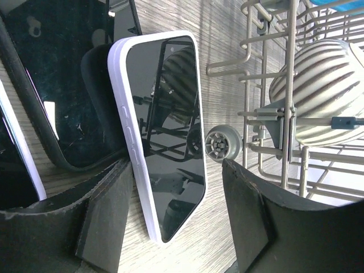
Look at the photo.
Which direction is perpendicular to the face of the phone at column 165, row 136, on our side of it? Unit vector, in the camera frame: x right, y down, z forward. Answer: [0.82, 0.15, -0.55]
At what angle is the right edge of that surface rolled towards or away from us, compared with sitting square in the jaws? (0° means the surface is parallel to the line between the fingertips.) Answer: 55° away from us
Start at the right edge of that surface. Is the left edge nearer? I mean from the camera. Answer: yep
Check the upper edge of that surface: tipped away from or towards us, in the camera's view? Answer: towards us
